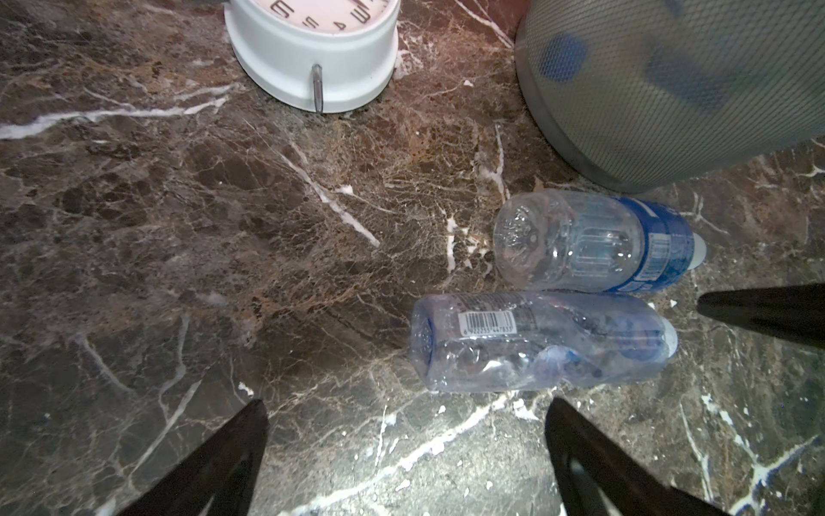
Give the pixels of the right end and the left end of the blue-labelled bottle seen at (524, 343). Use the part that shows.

(676, 335) and (410, 348)

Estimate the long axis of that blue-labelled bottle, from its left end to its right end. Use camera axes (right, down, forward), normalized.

(0.96, 0.04, 0.29)

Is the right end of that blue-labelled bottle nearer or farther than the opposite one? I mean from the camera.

farther

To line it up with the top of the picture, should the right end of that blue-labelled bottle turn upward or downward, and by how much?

turn it 3° down

